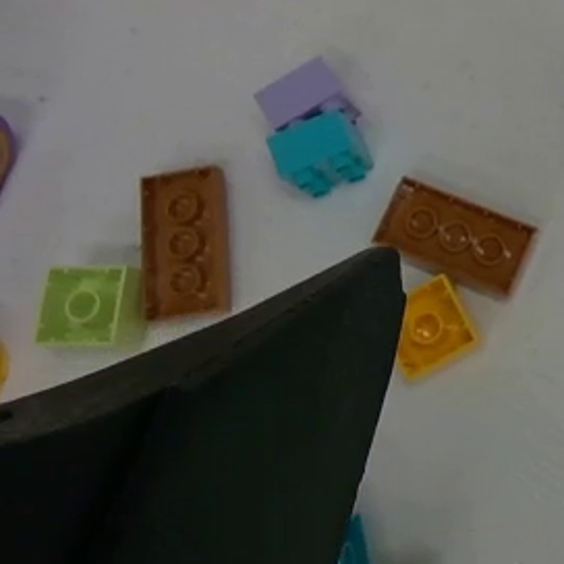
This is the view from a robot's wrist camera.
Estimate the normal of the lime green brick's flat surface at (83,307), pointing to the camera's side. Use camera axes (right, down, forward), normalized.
(-0.36, -0.20, -0.91)
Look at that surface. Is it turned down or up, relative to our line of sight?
up
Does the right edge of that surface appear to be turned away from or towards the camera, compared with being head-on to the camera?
towards
